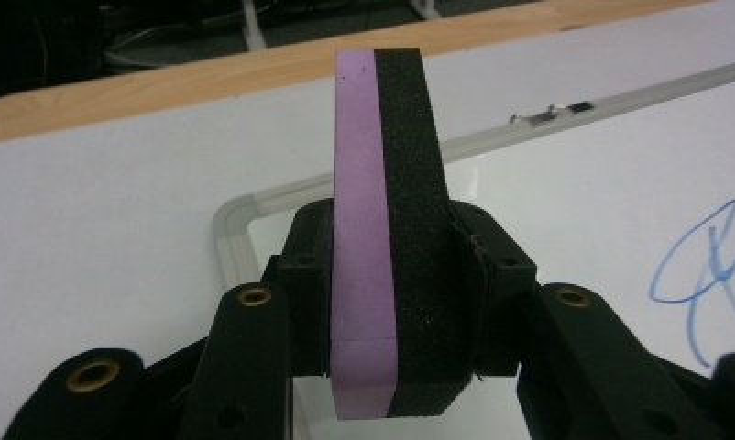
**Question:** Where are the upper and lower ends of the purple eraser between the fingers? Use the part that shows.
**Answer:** column 360, row 50 and column 364, row 418

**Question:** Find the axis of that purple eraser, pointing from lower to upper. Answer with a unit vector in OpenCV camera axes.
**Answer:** [-0.01, -0.86, 0.51]

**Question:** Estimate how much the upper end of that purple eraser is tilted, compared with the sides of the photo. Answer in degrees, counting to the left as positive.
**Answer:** 1

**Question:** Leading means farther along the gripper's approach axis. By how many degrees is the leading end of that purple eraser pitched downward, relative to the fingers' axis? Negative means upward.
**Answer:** -42

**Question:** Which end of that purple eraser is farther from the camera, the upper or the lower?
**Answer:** Upper.

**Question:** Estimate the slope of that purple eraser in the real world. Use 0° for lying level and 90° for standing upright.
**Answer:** 10 deg.

